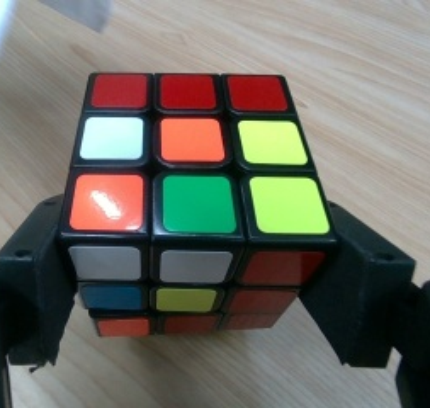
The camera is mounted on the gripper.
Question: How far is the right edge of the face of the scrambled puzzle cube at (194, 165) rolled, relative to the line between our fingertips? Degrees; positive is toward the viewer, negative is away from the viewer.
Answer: 0

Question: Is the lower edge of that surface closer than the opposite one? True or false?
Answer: True

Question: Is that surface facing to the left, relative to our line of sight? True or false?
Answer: False

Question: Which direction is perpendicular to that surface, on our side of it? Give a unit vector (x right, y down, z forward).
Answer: x=0.17, y=-0.53, z=-0.83

